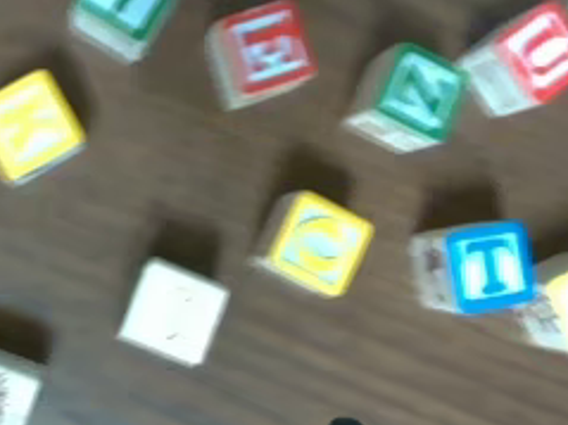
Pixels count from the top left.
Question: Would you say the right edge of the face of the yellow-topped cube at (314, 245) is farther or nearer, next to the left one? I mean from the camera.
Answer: farther

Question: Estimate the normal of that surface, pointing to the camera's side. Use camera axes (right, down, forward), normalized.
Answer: x=0.23, y=-0.01, z=-0.97

